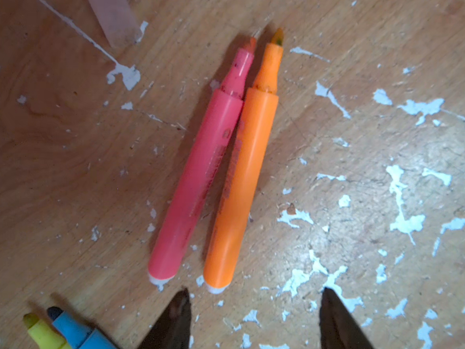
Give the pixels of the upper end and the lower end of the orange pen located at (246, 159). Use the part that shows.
(279, 28) and (213, 293)
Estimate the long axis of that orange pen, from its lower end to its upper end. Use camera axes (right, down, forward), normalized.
[0.24, -0.93, -0.26]
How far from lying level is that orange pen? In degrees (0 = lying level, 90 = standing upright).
1 degree.
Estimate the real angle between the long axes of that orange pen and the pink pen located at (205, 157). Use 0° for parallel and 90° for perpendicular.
10 degrees.
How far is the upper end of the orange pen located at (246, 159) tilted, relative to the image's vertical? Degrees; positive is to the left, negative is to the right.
-14
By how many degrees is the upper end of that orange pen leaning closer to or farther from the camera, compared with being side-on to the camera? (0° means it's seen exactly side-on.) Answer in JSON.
{"direction": "closer", "degrees": 14}
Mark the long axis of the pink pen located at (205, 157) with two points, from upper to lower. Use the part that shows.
(253, 38) and (155, 284)
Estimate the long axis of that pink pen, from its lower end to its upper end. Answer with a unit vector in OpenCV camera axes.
[0.40, -0.87, -0.30]
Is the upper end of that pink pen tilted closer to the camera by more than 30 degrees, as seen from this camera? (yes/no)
No.
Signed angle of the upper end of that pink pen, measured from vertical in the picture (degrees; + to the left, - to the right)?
-22
